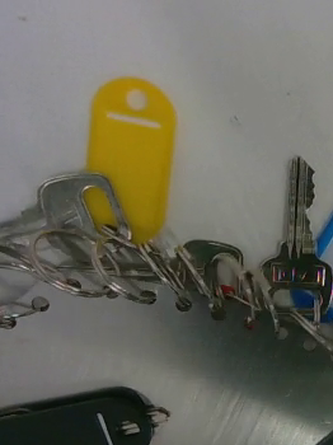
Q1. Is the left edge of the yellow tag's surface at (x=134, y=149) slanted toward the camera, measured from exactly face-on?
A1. nope

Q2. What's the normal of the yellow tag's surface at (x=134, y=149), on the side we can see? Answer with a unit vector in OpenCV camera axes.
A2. (-0.12, -0.01, -0.99)

